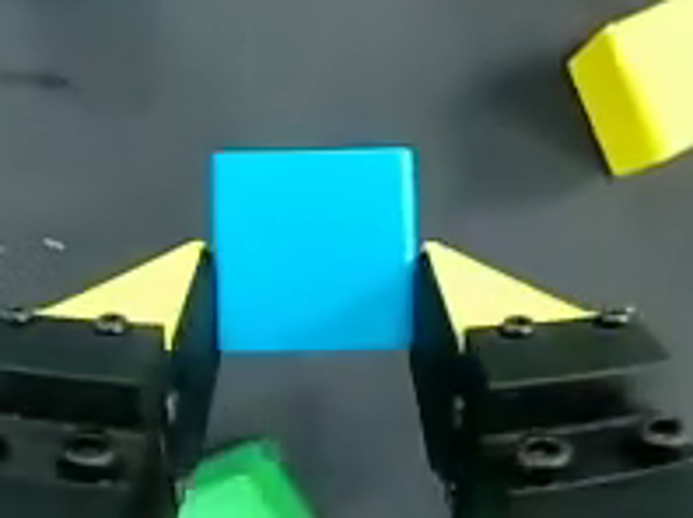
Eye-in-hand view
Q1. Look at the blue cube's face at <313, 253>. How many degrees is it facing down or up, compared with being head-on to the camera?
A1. down by 5 deg

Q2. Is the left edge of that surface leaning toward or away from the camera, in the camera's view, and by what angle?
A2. away from the camera by 3 deg

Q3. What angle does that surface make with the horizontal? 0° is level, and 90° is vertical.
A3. 4 deg

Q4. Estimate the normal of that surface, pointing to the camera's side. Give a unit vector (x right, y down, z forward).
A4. x=-0.01, y=0.10, z=-1.00

